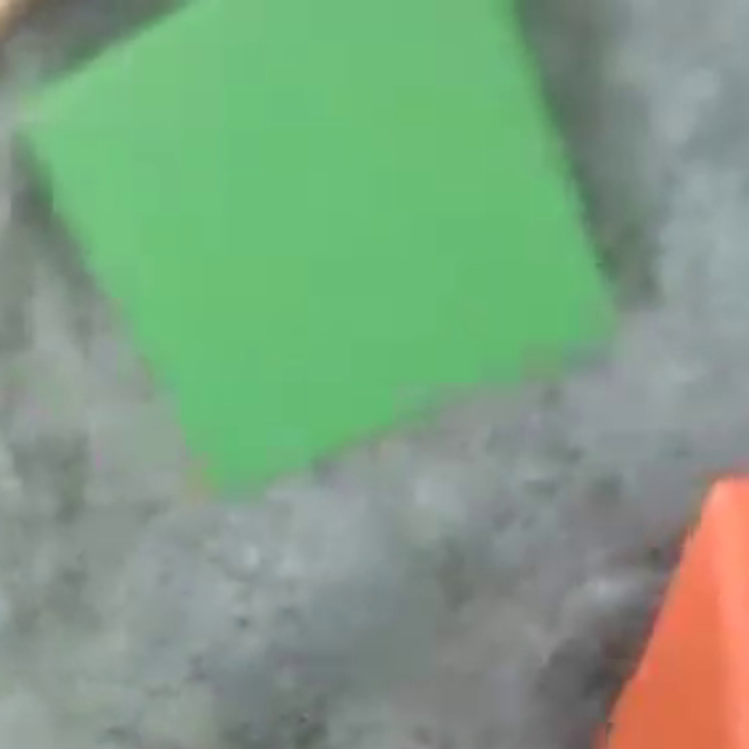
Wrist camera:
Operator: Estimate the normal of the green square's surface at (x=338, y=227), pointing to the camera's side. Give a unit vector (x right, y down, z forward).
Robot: x=0.00, y=0.34, z=-0.94
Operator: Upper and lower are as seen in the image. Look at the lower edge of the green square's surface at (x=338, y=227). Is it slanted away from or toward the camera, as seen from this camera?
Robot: away
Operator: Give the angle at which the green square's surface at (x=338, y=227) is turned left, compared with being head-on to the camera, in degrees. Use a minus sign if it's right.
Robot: 2
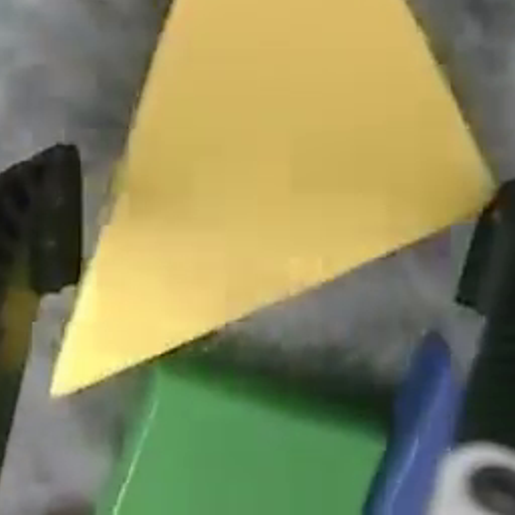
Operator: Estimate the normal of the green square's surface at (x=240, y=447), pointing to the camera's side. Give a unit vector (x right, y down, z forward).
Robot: x=0.08, y=0.41, z=-0.91
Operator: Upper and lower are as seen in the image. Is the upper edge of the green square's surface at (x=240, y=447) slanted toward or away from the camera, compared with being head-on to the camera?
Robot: toward
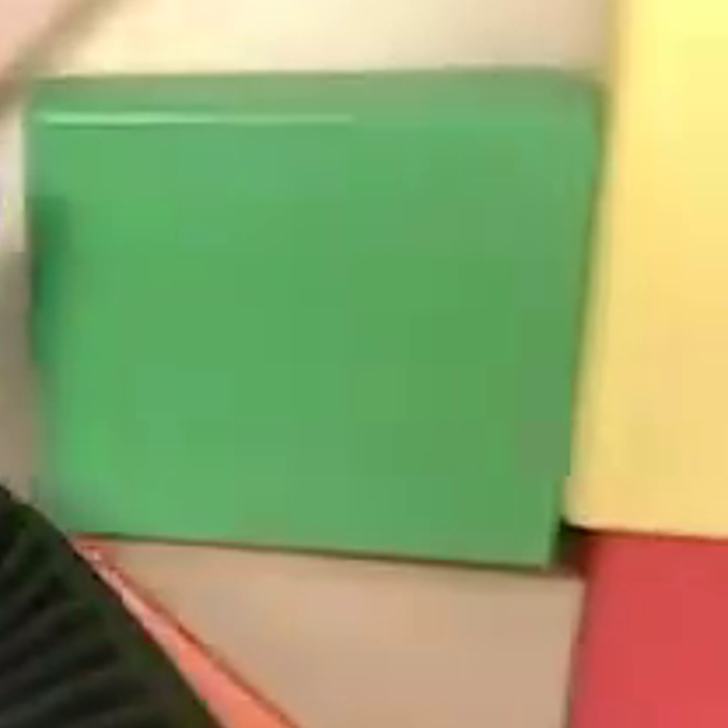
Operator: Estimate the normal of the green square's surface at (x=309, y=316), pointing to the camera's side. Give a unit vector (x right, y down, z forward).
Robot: x=0.03, y=0.45, z=-0.89
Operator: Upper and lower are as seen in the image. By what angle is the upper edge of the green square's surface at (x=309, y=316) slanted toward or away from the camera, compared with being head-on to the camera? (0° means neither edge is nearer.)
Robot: 25 deg toward
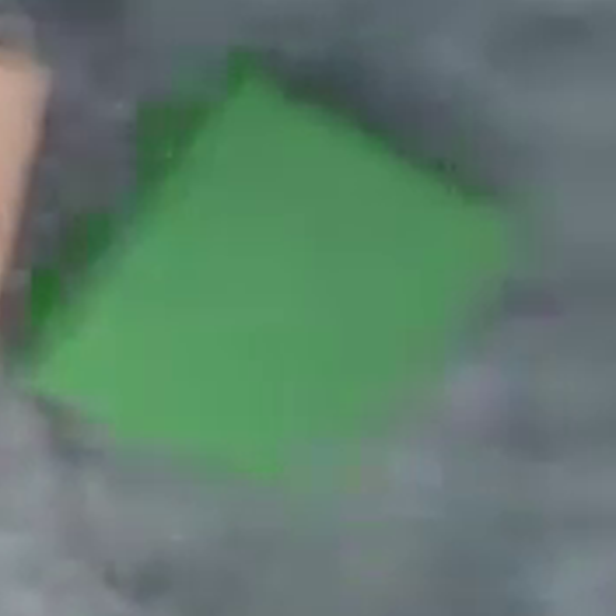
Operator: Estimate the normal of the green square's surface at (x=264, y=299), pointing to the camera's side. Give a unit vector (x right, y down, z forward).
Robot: x=0.37, y=0.42, z=-0.83
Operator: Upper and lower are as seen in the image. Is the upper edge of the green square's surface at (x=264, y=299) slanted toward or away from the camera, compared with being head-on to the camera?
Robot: toward
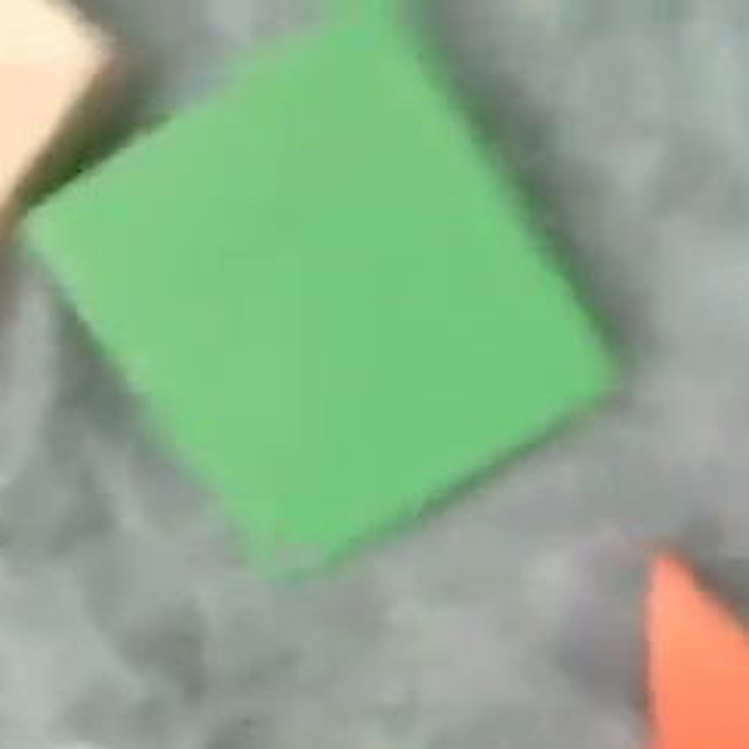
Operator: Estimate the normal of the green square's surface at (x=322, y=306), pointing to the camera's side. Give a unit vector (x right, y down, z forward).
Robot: x=-0.10, y=0.06, z=-0.99
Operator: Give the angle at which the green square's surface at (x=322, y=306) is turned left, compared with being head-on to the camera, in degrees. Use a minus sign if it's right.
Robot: 7
